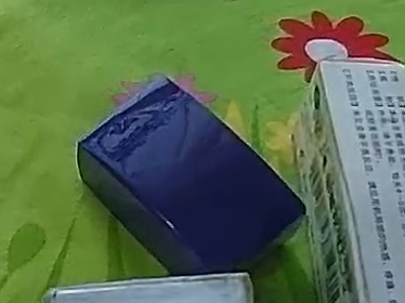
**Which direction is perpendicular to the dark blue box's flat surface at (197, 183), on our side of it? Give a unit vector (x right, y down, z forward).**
x=0.07, y=-0.43, z=-0.90

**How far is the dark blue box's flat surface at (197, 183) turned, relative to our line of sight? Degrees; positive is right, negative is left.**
4

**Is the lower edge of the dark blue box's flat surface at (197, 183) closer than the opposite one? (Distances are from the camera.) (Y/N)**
Y

